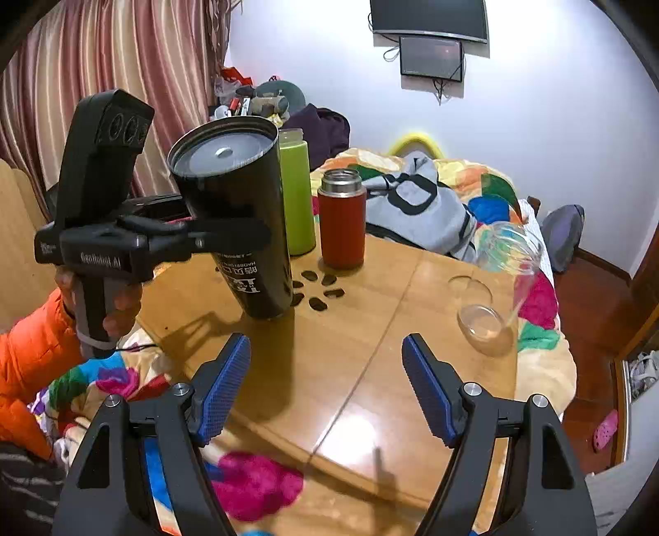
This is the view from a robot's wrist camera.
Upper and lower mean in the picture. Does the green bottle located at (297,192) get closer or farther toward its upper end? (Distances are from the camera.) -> Closer
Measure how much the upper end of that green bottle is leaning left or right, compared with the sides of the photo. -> Left by 6 degrees
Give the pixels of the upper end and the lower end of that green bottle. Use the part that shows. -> (290,128) and (304,256)
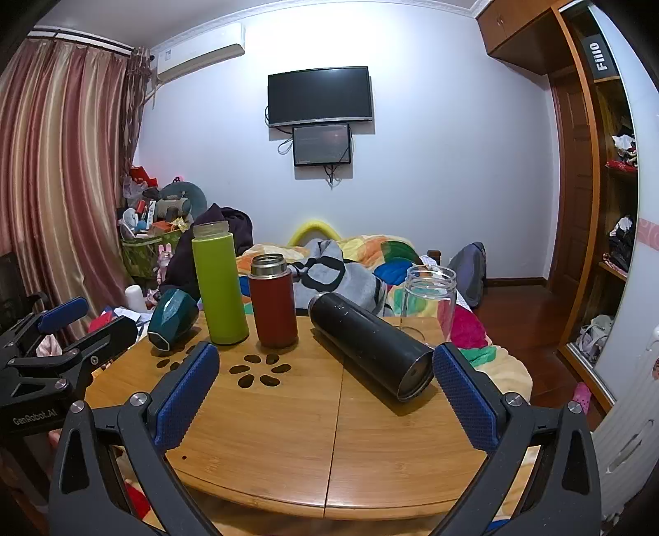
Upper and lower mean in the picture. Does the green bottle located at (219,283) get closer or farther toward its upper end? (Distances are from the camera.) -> Closer
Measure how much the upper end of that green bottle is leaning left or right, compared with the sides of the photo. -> Left by 11 degrees
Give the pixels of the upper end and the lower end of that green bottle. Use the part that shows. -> (210,223) and (233,344)
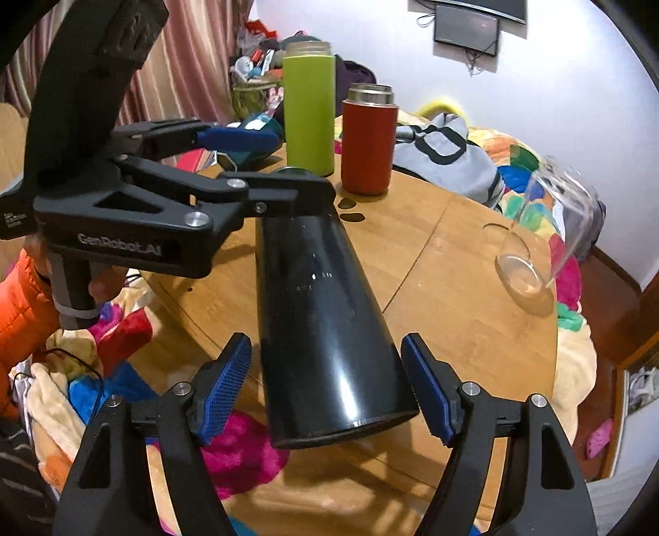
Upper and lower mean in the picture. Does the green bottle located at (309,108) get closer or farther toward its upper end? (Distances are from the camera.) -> Closer
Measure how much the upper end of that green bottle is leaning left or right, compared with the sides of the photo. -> Left by 1 degree
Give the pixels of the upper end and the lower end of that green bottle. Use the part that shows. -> (308,41) and (311,176)
